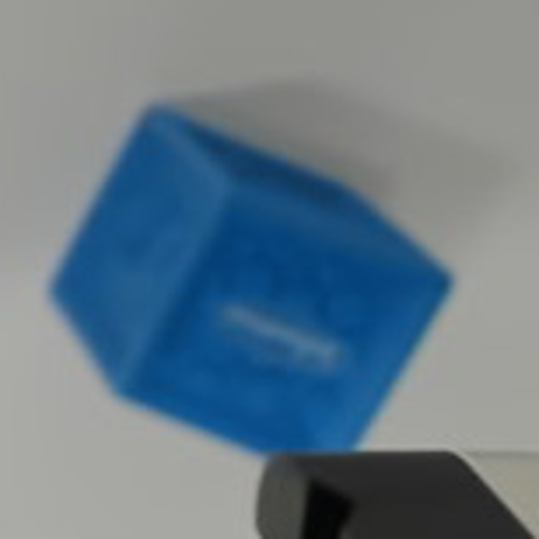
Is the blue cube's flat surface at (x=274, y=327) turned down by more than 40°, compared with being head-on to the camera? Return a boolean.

false

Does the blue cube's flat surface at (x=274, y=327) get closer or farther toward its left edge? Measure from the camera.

closer

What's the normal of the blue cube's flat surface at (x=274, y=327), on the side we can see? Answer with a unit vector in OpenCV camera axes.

(0.35, 0.34, -0.87)

